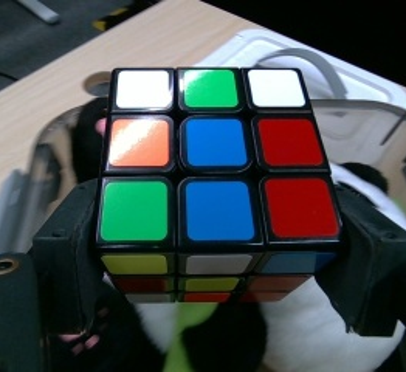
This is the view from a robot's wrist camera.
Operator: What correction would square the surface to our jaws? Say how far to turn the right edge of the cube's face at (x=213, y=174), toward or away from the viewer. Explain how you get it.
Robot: Normal (right, down, forward): [0.06, -0.47, -0.88]
Line between the fingertips: [1.00, 0.00, 0.07]
Result: 0 deg.
